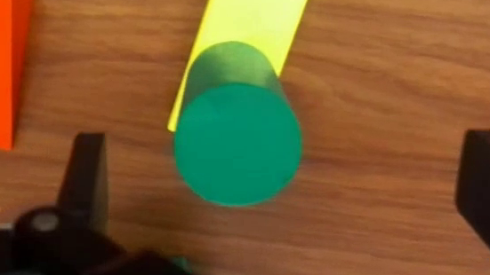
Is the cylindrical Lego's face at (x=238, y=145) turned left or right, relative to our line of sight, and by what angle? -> left by 2 deg
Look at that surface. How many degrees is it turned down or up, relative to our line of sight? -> down by 18 deg
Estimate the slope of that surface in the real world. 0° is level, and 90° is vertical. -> 1 deg
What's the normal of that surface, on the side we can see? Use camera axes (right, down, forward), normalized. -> [-0.03, 0.30, -0.95]
